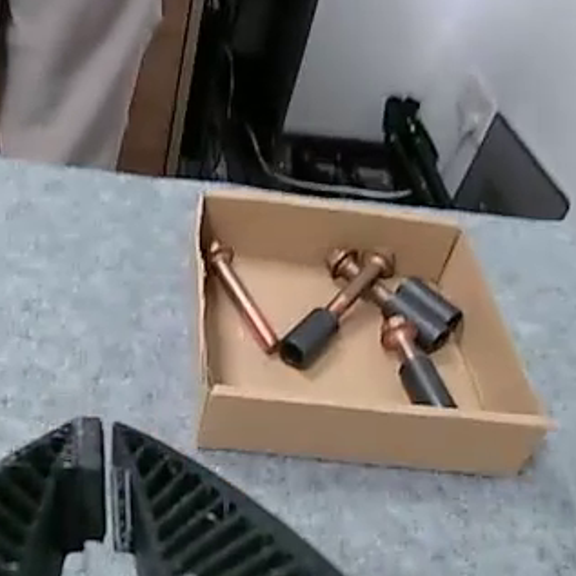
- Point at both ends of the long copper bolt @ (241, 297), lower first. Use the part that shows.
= (274, 351) and (208, 244)
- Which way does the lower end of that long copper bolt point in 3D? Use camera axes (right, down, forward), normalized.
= [0.43, 0.63, -0.64]
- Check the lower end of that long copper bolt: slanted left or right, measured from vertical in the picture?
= Right
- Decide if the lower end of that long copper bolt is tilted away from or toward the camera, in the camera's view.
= Toward the camera
